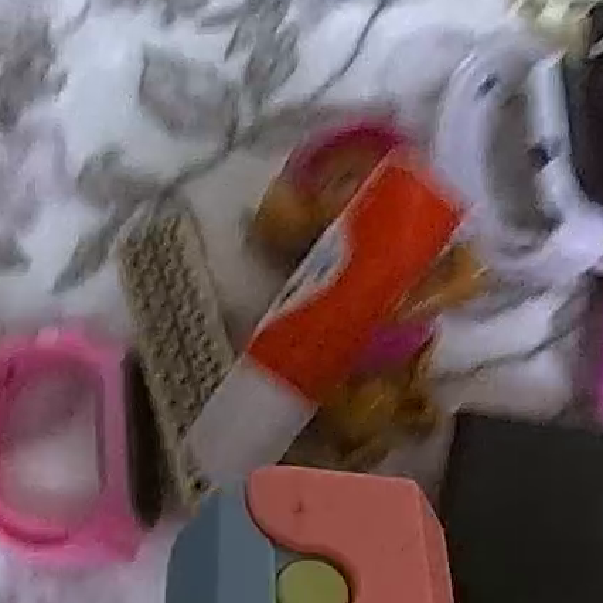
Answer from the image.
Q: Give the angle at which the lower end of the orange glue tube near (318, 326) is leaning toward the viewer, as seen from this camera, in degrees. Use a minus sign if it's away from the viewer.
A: 0
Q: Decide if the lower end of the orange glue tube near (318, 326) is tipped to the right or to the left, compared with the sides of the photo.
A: Left.
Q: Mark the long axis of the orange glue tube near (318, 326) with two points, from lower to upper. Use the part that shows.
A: (205, 484) and (432, 170)
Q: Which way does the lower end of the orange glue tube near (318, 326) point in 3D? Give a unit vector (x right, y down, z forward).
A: x=-0.58, y=0.81, z=-0.02
